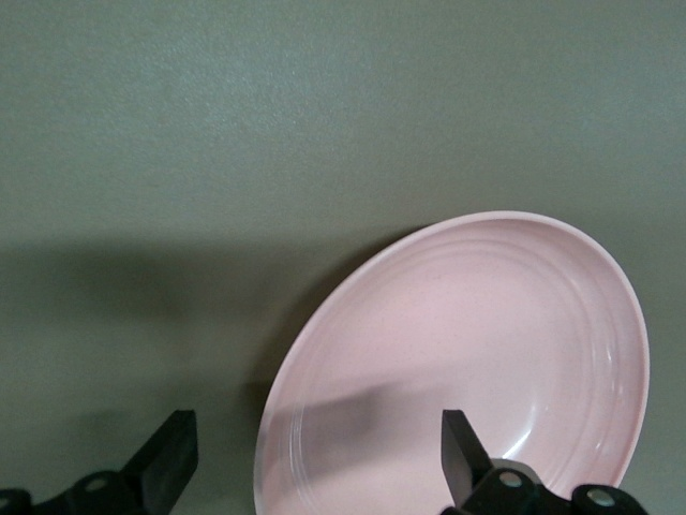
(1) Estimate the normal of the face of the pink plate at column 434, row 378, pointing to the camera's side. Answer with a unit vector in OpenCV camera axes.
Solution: x=0.30, y=0.17, z=-0.94
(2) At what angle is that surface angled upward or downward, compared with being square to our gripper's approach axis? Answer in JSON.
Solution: {"direction": "down", "degrees": 6}
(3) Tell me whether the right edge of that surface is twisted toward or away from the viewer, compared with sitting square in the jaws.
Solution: Away
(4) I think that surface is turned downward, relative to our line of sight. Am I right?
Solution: Yes
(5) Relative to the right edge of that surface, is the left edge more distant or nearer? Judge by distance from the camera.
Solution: Nearer
